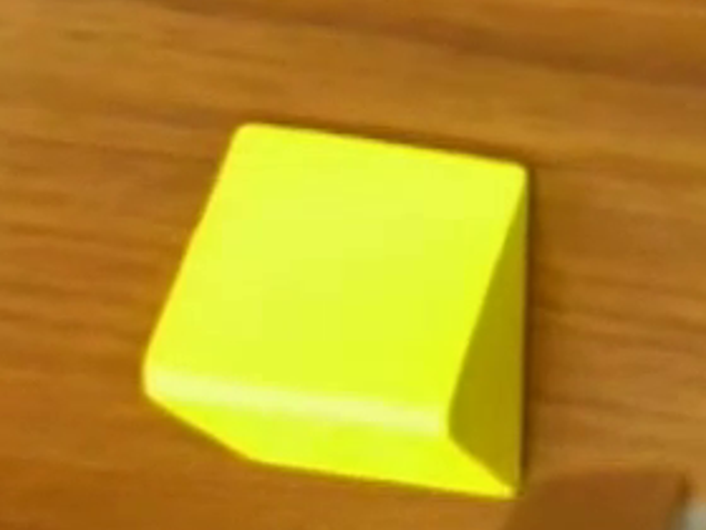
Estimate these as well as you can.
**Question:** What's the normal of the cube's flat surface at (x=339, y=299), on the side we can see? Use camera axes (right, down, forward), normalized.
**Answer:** (-0.31, -0.36, -0.88)

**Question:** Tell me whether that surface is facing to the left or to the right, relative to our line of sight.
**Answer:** Left

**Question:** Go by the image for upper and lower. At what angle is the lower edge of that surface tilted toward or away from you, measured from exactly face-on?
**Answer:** Toward by 22°

